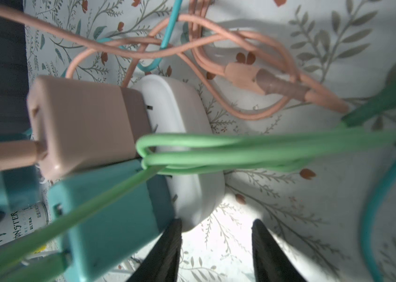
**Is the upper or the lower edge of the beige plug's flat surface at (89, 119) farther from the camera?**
upper

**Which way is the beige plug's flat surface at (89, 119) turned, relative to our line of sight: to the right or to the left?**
right

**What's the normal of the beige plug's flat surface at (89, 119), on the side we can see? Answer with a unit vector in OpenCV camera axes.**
x=0.72, y=-0.30, z=-0.63

